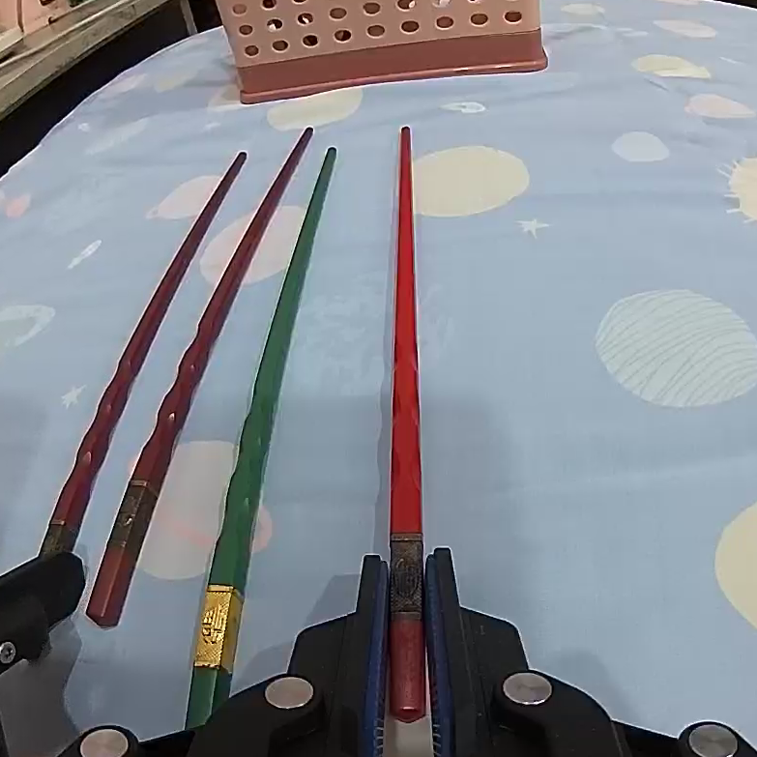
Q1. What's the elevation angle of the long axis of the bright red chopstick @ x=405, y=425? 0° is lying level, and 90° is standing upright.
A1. 0 degrees

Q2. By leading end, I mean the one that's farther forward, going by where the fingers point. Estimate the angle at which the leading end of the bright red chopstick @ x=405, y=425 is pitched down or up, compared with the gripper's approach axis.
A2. 39 degrees up

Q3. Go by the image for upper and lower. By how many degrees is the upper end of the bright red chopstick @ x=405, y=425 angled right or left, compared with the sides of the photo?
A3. 0 degrees

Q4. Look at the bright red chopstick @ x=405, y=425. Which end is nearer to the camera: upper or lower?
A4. The lower end

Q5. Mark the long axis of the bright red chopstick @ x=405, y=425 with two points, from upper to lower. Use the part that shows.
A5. x=404, y=129 and x=407, y=722

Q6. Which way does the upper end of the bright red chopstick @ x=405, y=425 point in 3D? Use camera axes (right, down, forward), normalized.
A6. (0.03, -0.75, 0.66)

